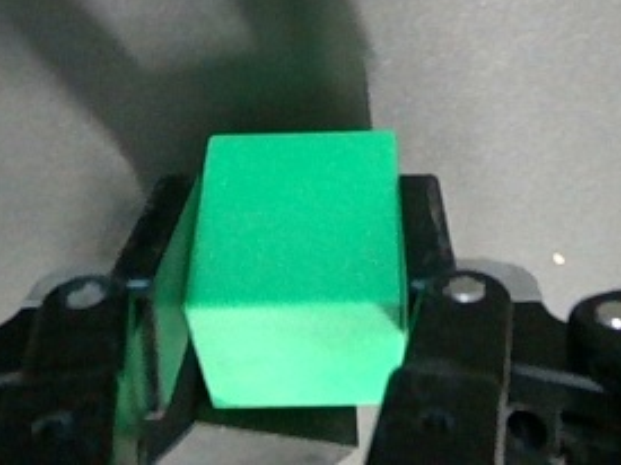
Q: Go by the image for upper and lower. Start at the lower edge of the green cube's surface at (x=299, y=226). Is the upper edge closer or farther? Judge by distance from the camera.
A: Farther.
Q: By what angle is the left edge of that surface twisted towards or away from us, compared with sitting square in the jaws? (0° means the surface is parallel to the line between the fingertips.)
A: 1° towards us.
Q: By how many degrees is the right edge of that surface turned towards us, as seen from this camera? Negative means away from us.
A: 3
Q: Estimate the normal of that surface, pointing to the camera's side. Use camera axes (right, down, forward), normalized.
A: [-0.03, -0.55, -0.83]
